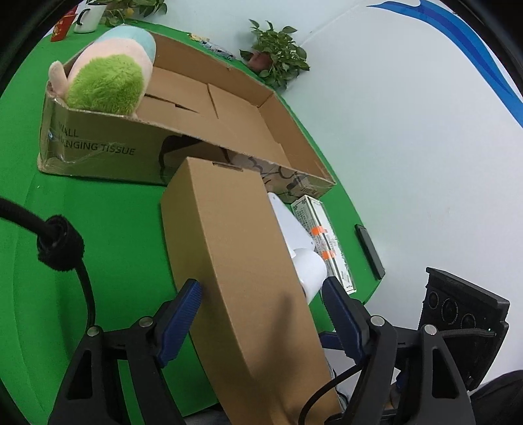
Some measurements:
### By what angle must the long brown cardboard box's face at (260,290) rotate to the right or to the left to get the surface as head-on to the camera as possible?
turn it 39° to the left

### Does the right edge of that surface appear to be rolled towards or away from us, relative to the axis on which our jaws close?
away from us

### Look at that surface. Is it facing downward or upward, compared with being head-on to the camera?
upward

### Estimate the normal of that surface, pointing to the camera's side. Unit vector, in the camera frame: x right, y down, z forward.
x=0.62, y=-0.49, z=-0.61

